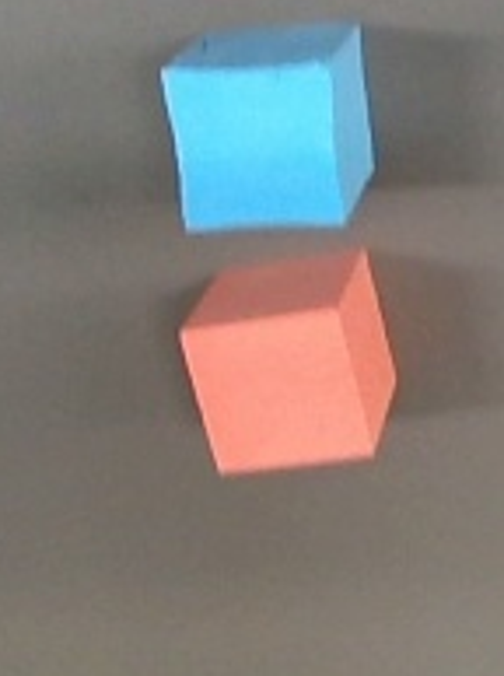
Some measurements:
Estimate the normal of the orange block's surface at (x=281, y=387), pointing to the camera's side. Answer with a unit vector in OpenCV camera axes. x=-0.23, y=0.43, z=-0.87
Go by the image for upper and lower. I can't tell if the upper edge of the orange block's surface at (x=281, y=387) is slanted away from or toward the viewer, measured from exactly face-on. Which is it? Toward.
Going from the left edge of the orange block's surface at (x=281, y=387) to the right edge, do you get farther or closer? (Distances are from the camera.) Closer.
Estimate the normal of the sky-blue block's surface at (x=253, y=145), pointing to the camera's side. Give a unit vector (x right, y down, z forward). x=-0.26, y=0.45, z=-0.85
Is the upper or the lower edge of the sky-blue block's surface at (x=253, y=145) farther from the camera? Lower.
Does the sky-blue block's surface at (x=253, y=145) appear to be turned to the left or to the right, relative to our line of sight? Left.
